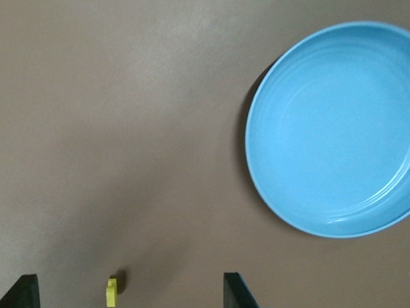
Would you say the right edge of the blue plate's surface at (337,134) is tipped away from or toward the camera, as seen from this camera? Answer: away
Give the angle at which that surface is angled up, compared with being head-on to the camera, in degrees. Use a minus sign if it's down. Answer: -5
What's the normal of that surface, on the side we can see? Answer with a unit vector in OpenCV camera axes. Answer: [0.18, 0.12, -0.98]
